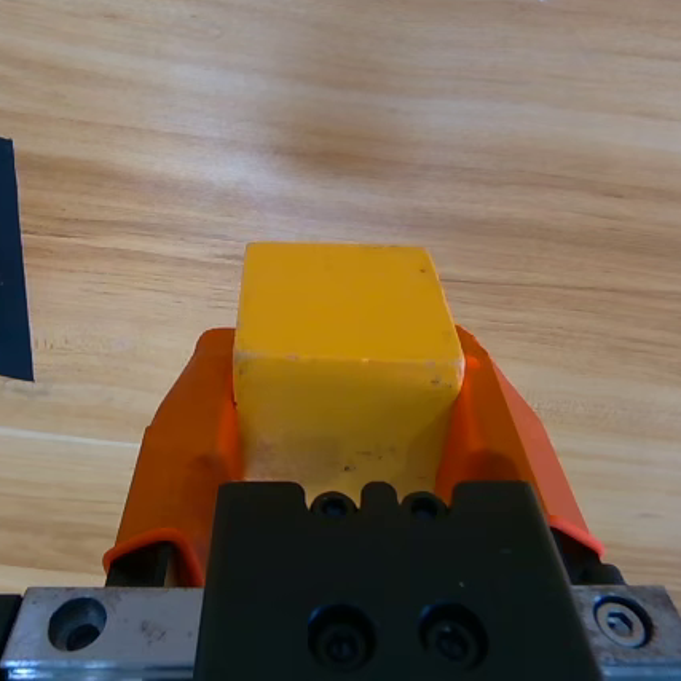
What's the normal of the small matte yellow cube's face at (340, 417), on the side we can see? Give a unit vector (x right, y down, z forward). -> [0.03, 0.55, -0.83]
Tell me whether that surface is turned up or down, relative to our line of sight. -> down
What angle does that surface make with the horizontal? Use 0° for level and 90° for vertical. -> 2 degrees
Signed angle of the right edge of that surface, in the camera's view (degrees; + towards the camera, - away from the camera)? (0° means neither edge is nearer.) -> -2
